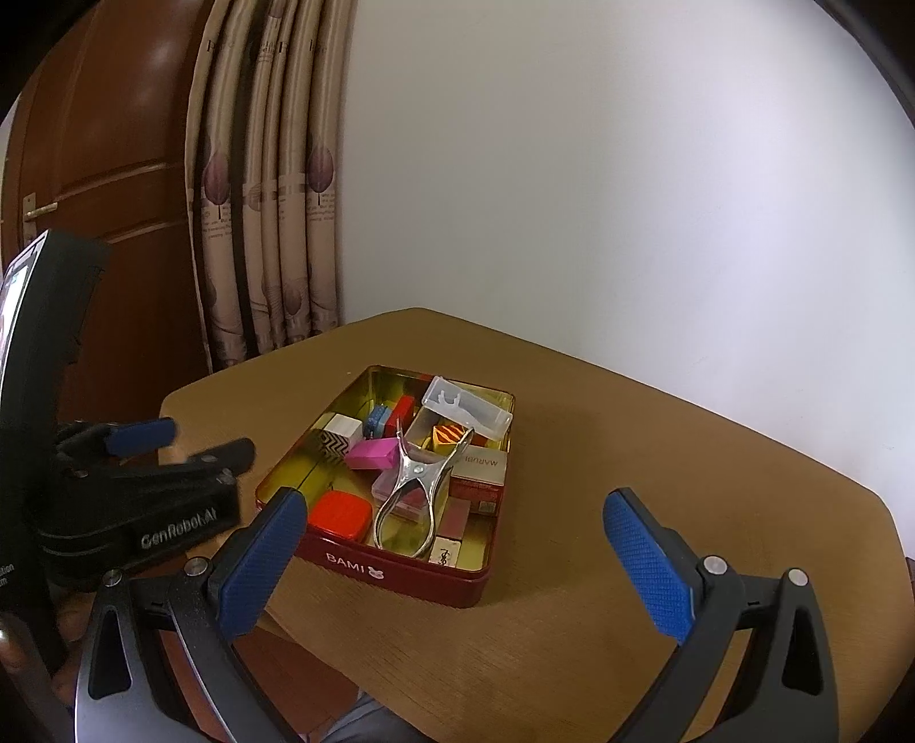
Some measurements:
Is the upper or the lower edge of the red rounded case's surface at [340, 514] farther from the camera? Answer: Upper.
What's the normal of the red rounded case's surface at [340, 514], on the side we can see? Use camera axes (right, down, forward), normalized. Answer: x=0.11, y=-0.86, z=-0.49
